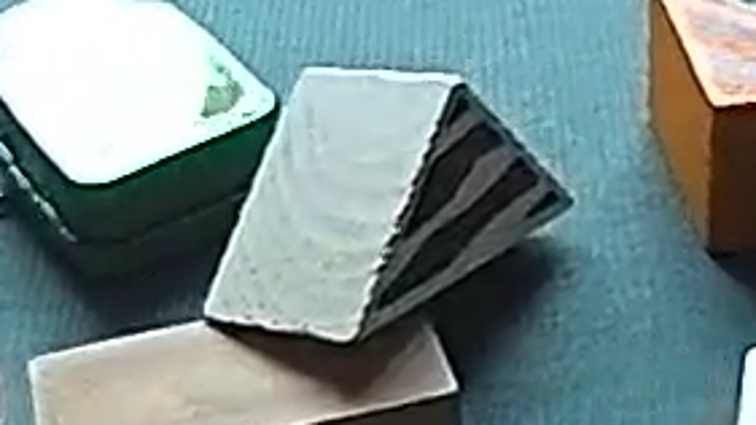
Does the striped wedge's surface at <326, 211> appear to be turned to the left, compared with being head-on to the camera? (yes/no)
Yes.
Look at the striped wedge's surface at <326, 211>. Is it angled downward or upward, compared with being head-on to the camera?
Up.
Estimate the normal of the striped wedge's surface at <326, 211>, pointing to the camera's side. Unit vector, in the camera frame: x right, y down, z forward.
(-0.52, -0.45, -0.73)
